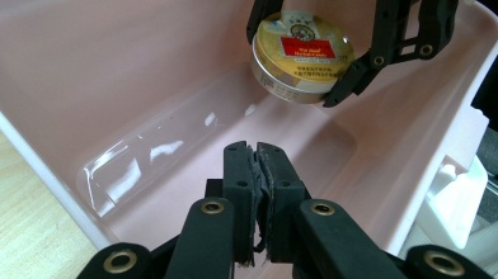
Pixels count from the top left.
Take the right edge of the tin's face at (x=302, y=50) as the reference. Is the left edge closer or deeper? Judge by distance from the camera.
closer
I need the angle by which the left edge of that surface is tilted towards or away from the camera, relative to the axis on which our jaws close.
towards by 7°
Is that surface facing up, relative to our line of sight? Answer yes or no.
yes
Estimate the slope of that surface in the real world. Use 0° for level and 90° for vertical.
3°
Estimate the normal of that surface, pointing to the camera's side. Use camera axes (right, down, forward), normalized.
x=0.19, y=-0.51, z=-0.84
